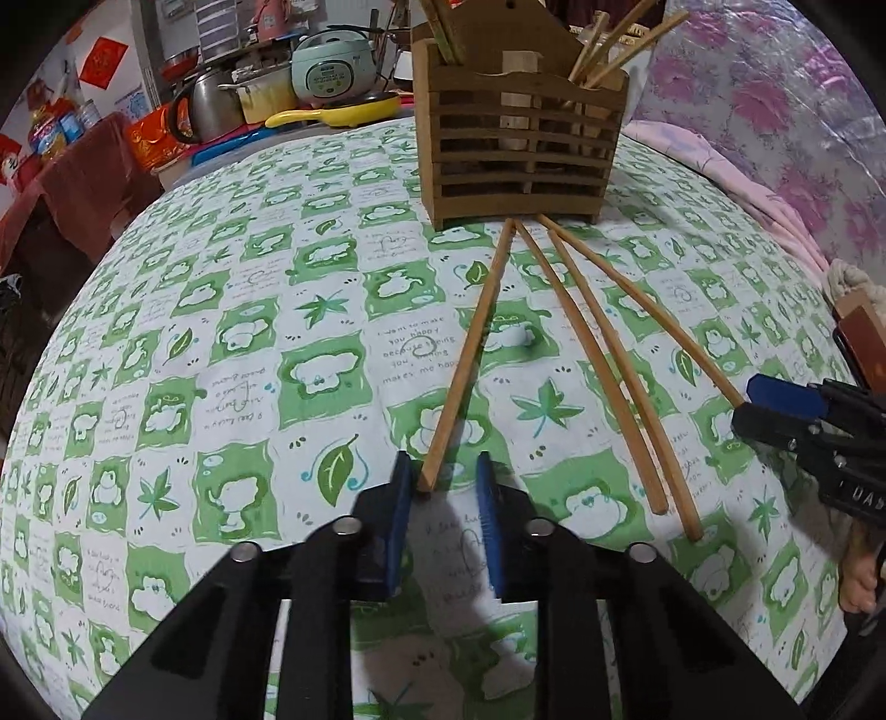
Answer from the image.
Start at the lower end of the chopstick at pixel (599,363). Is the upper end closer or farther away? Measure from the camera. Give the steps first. Ends: upper (515,220); lower (661,515)
Axis, lower to upper (right, down, forward): x=-0.18, y=-0.79, z=0.59
Result: Farther away
